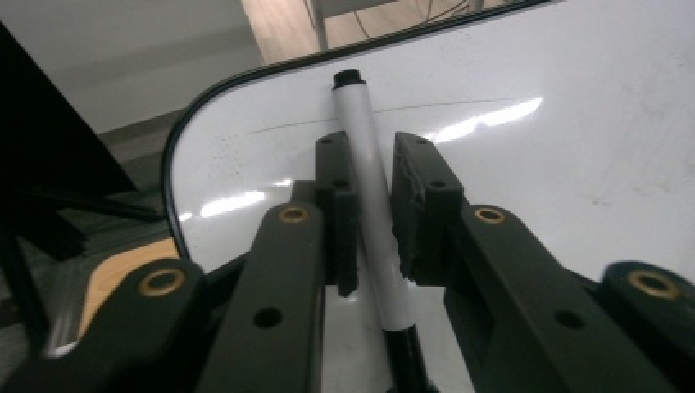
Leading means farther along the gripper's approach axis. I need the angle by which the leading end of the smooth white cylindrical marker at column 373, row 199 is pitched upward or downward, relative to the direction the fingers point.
73° upward
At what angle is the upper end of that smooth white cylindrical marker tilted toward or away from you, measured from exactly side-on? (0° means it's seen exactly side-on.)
2° toward me
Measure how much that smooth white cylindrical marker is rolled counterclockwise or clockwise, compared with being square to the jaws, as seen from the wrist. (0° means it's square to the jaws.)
11° counterclockwise
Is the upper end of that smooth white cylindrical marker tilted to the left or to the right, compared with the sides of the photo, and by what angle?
10° to the left
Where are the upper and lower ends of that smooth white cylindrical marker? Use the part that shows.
column 349, row 70 and column 396, row 330
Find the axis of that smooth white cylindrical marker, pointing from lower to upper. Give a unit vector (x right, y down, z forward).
[-0.18, -0.98, -0.01]
